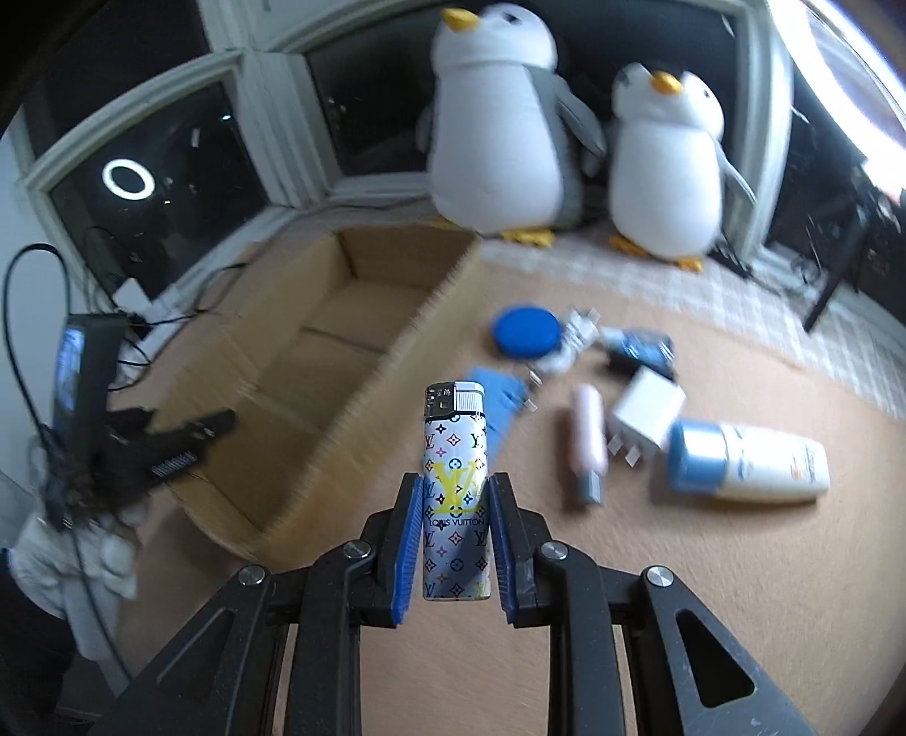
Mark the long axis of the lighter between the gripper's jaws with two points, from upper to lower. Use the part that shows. (455, 381) and (456, 599)
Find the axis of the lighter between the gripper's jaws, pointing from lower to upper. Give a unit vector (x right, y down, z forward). [0.00, -0.89, 0.46]
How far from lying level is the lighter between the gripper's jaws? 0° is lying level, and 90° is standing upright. 13°
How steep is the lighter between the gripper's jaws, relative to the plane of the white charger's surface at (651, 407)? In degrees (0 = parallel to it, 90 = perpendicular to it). 12°
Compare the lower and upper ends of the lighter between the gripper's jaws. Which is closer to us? The lower end
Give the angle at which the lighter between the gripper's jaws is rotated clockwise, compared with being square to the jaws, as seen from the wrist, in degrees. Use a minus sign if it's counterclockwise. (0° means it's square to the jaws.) 0
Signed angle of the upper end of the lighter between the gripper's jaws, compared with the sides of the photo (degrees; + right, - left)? 0
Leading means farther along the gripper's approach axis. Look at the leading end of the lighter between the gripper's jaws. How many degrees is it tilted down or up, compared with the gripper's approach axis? 52° up
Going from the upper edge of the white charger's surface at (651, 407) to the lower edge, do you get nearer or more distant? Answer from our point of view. Nearer
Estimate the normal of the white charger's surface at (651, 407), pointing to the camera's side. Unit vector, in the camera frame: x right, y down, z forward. [-0.14, -0.63, -0.76]
